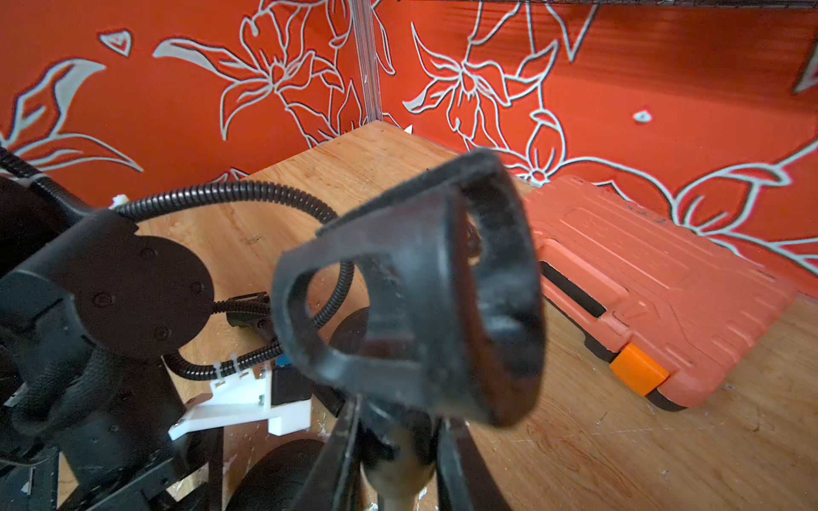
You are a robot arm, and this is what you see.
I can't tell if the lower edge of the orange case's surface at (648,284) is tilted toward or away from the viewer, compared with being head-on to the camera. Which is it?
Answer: toward
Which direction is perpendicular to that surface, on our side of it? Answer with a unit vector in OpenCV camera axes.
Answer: [-0.07, -0.71, -0.70]
